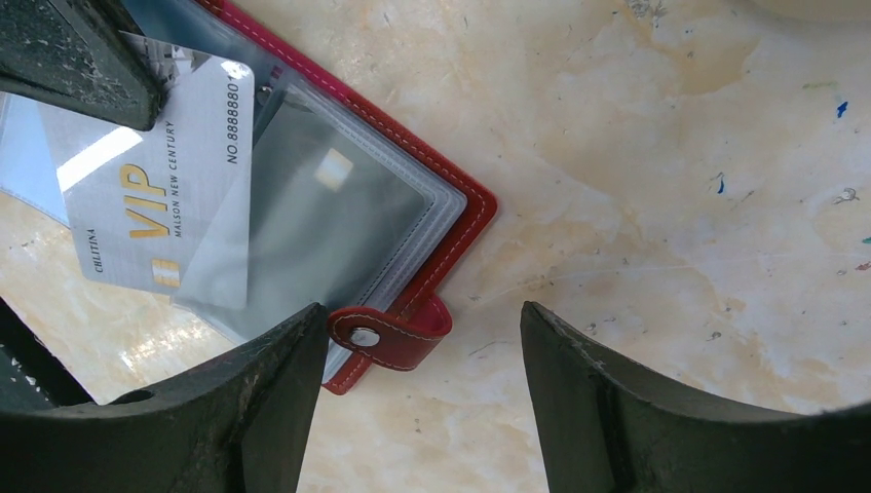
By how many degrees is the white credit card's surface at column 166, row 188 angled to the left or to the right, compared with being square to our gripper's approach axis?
1 degree left
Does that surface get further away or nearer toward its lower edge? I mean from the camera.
Further away
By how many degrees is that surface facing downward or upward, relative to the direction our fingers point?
13 degrees up
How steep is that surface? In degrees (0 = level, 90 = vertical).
14 degrees
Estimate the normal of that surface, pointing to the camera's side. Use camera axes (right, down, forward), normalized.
(-0.02, 0.59, -0.81)
